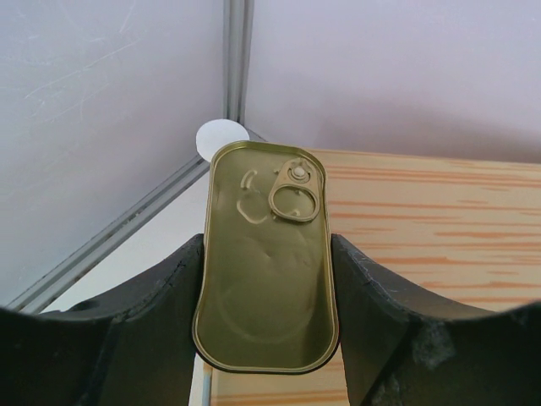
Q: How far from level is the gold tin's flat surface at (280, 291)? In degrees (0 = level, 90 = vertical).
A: 3 deg
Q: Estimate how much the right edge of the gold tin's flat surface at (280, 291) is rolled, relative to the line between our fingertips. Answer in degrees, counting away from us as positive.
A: 11
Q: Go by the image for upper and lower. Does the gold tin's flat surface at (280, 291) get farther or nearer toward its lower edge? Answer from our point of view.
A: nearer
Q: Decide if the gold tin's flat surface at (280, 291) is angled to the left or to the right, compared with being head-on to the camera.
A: right
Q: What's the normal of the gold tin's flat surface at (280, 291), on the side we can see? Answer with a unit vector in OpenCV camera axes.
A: (0.18, -0.46, -0.87)
